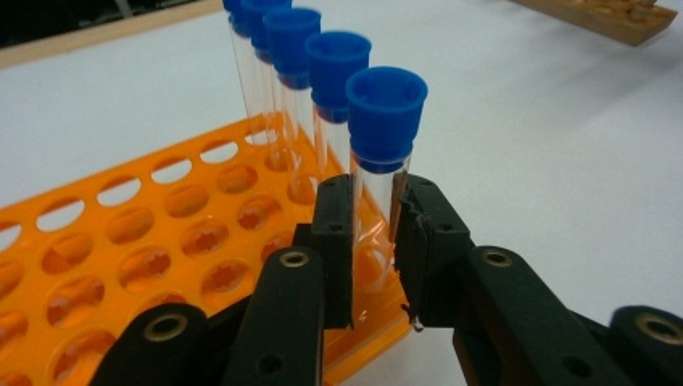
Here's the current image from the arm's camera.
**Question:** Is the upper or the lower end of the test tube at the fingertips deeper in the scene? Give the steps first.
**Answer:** Ends: lower (369, 292); upper (389, 67)
Axis, upper to lower (right, down, forward): [0.01, 0.73, 0.68]
Result: Lower.

